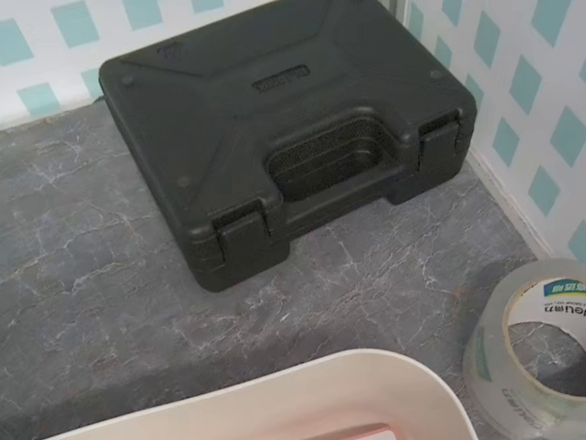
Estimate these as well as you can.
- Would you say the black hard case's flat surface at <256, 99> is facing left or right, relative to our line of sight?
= Left.
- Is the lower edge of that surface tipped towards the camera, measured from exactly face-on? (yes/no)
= Yes.
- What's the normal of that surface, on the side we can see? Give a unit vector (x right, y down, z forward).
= x=-0.07, y=-0.68, z=-0.73
